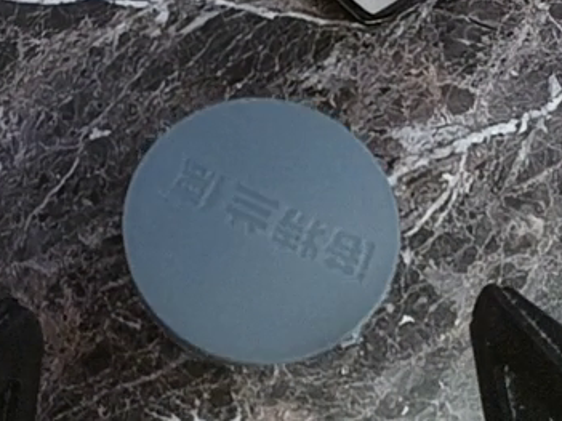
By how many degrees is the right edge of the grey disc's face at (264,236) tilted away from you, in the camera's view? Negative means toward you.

7

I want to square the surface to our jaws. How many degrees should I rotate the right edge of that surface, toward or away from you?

turn it toward me by 6 degrees

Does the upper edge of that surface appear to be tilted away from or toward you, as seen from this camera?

away from me

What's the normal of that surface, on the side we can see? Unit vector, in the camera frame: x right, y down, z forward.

x=0.15, y=-0.27, z=-0.95

